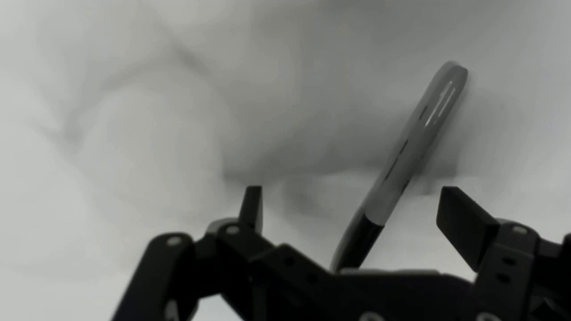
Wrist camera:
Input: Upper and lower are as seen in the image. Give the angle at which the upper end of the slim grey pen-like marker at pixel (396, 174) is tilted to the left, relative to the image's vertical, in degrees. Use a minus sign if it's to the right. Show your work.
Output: Ends: upper (459, 64); lower (338, 274)
Result: -30
